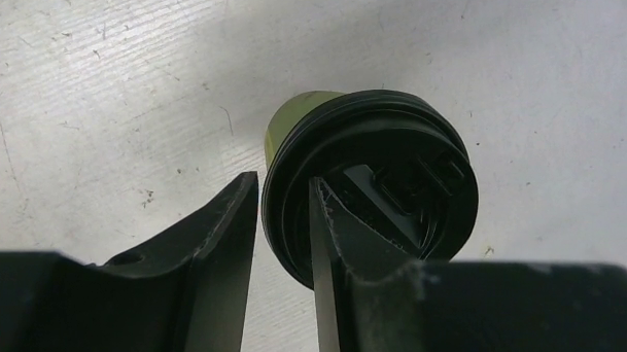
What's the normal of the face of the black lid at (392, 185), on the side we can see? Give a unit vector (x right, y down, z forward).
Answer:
(0.10, 0.40, -0.91)
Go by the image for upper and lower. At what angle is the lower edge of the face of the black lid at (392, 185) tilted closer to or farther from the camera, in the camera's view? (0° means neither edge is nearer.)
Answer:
26° farther.
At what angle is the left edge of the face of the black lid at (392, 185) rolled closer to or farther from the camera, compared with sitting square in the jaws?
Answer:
4° closer.
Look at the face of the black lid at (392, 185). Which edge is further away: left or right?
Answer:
Right.
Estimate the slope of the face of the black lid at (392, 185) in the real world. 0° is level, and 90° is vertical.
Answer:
8°.
